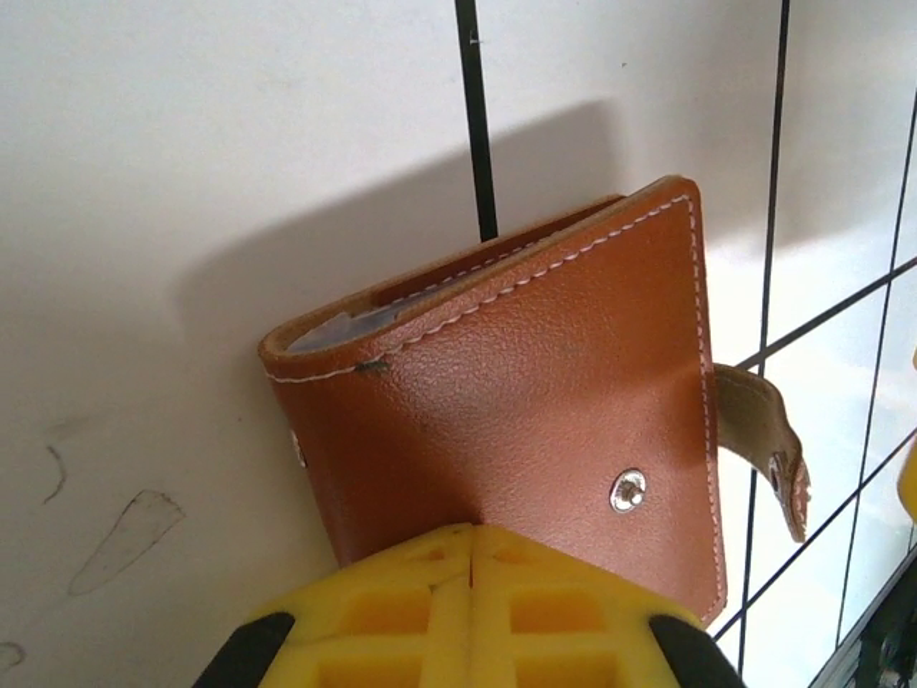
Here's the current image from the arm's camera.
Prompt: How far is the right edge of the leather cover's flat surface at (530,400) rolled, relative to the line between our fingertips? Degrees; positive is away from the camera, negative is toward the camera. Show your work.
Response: Normal (right, down, forward): [0.50, 0.24, -0.83]
Line between the fingertips: [1.00, 0.00, 0.00]
Result: 30

